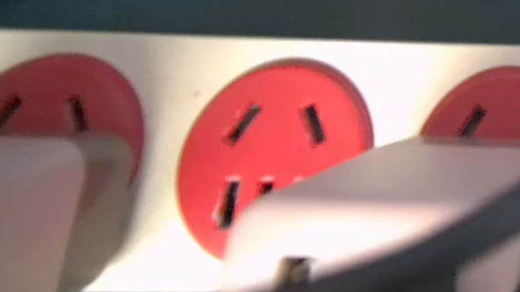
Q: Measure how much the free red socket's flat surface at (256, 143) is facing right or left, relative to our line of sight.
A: 31 deg left.
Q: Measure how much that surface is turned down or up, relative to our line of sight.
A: 3 deg up.
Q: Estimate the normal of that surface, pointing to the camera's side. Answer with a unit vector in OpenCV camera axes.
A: x=-0.51, y=-0.04, z=-0.86
